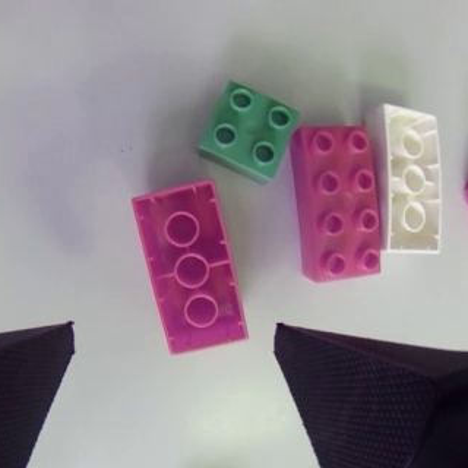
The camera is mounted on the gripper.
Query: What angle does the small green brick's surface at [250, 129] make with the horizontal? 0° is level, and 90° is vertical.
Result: 3°.
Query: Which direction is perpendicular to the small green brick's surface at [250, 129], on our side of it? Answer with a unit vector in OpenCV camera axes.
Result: x=0.14, y=0.01, z=-0.99
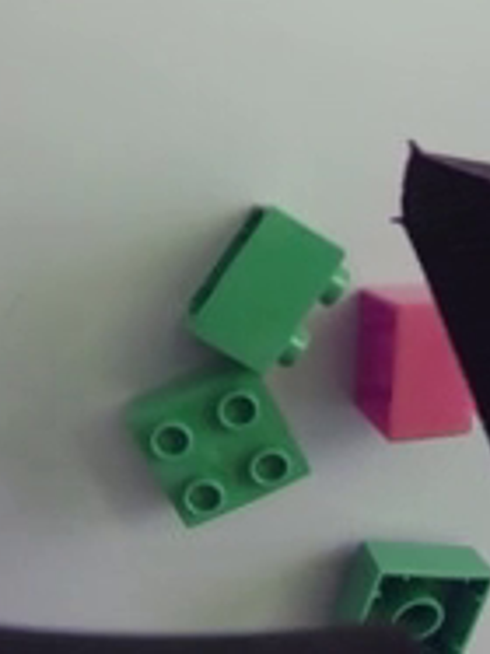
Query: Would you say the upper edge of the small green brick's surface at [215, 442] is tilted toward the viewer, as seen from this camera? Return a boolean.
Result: True
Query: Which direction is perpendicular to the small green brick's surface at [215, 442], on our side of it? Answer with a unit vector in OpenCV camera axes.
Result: x=0.11, y=0.17, z=-0.98
